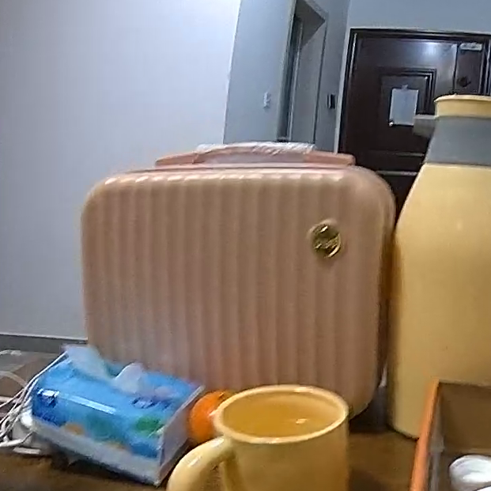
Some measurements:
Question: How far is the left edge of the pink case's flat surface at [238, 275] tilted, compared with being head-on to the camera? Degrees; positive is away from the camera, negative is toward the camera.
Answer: 19

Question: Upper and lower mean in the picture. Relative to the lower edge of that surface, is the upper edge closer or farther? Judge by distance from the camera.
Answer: closer

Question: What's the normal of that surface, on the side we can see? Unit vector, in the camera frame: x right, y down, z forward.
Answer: x=-0.32, y=0.12, z=-0.94

